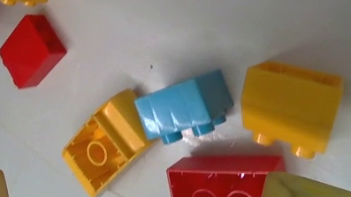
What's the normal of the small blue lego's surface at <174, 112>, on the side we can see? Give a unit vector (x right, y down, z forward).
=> [-0.43, 0.18, -0.89]
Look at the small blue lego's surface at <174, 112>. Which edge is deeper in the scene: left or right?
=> left
